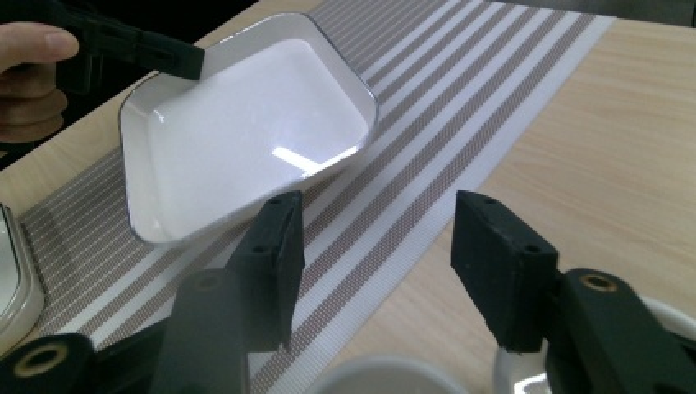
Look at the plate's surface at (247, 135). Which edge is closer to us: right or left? The right edge
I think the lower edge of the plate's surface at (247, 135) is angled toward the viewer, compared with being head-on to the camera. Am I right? Yes
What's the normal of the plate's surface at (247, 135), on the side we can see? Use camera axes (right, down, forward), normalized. x=-0.22, y=-0.43, z=-0.87
